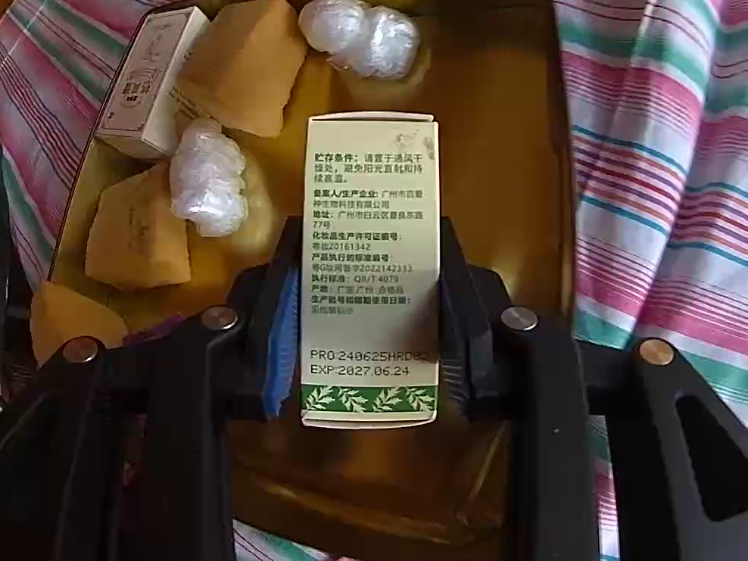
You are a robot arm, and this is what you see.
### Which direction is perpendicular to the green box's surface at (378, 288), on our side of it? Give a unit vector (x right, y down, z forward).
[0.00, 0.09, -1.00]

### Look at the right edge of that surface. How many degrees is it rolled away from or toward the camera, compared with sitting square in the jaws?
1° toward

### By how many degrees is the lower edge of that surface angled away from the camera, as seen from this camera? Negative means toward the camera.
6

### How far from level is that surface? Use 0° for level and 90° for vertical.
23°

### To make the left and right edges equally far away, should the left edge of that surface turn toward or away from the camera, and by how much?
0°

